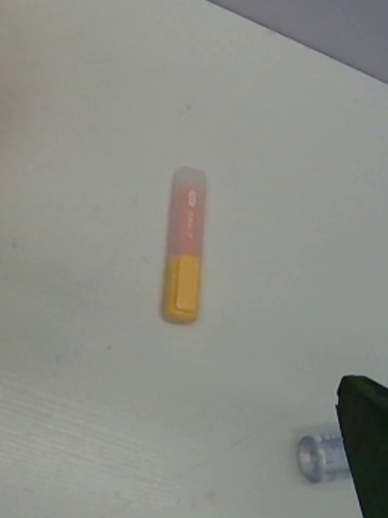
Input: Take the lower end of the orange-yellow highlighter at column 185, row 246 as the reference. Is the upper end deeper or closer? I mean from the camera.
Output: Deeper.
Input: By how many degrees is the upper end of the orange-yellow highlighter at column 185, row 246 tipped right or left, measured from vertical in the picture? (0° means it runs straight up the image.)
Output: 5° right.
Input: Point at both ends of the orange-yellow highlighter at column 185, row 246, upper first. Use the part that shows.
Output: column 192, row 168 and column 179, row 322
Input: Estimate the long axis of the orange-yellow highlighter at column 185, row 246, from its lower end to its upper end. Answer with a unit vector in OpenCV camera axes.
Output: (0.07, -0.88, 0.47)
